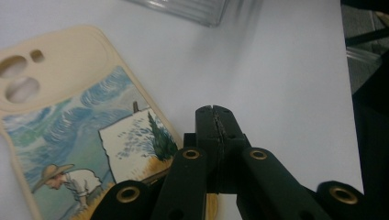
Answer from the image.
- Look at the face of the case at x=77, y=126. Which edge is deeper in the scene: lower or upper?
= Upper
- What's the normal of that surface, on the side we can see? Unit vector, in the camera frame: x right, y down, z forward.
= (0.14, -0.47, -0.87)
